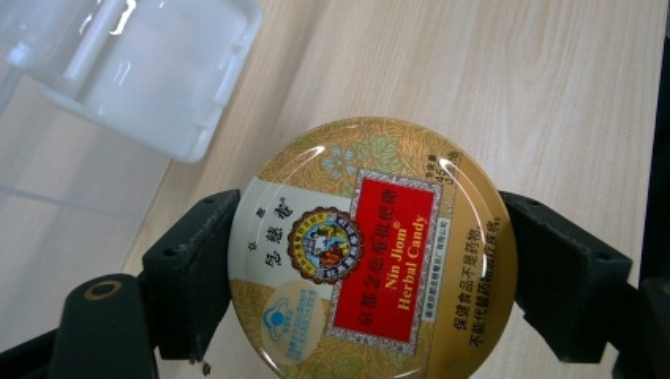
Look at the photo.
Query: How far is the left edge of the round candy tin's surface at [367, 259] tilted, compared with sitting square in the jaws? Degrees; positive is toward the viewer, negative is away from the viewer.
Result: -2
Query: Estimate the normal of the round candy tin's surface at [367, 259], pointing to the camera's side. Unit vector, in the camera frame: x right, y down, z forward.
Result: (-0.04, -0.08, -1.00)
